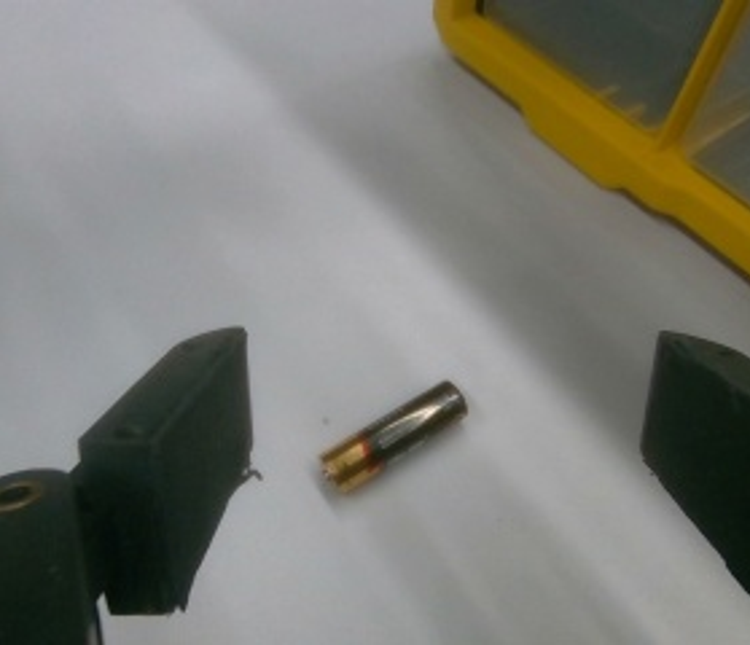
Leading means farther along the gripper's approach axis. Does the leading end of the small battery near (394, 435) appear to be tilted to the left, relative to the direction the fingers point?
no
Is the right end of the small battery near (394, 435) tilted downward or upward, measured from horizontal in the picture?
upward
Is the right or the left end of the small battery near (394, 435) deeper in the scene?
the right end
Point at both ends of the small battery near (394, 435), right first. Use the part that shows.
(461, 393) and (326, 478)
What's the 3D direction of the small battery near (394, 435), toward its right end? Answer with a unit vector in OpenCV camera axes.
x=0.84, y=-0.46, z=0.30
